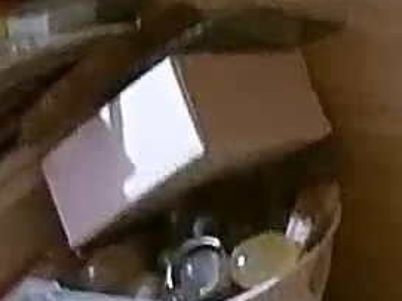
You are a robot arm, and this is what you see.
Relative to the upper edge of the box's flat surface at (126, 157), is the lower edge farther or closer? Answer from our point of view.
farther
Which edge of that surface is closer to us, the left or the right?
right
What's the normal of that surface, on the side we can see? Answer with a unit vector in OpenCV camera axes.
(-0.63, 0.14, -0.76)
